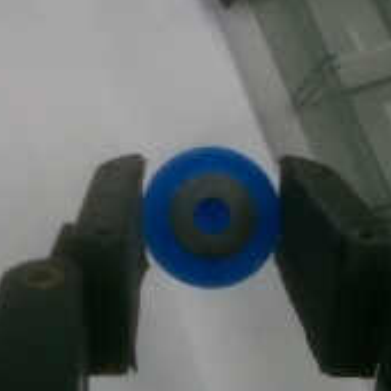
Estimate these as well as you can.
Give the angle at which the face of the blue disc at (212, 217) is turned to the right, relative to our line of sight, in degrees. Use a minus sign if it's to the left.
-3

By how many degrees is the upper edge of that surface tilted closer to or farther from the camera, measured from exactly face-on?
7° closer

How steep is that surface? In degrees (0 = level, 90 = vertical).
20°

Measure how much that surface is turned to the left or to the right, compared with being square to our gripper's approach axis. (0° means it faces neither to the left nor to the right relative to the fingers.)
9° left

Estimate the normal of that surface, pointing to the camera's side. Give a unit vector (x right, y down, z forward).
(-0.08, 0.08, -0.99)

